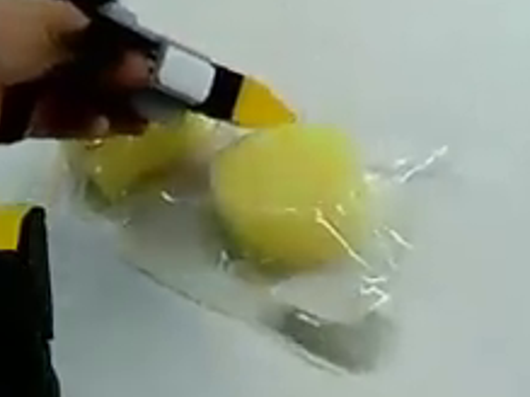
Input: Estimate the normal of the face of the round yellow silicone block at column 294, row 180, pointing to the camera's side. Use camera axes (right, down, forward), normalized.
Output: x=-0.31, y=-0.61, z=-0.73
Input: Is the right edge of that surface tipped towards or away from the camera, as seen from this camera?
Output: towards
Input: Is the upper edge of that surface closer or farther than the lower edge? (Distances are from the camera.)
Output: farther
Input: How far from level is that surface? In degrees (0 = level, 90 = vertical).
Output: 8°
